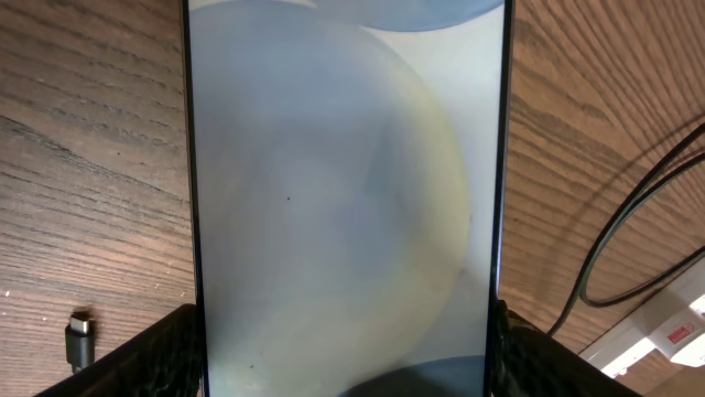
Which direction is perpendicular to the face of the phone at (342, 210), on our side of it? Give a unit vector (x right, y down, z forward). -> x=-0.02, y=0.17, z=-0.99
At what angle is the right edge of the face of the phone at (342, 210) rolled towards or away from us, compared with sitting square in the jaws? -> Towards us by 1 deg.
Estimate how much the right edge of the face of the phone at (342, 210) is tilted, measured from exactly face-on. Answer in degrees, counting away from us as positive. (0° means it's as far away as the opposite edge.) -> -3
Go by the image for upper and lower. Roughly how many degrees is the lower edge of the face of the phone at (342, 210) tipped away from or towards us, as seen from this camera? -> Away from us by 12 deg.
